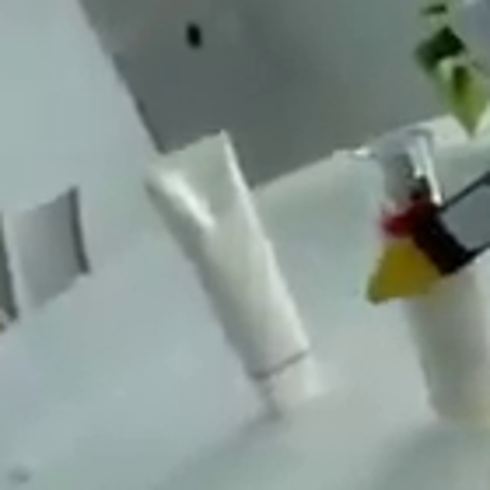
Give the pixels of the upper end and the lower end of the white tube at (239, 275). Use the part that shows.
(178, 149) and (297, 406)
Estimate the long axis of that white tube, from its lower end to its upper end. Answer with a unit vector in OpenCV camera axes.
(-0.38, -0.90, -0.19)
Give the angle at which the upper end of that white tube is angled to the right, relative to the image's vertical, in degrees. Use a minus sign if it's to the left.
-25
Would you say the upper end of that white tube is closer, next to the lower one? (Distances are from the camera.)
Yes
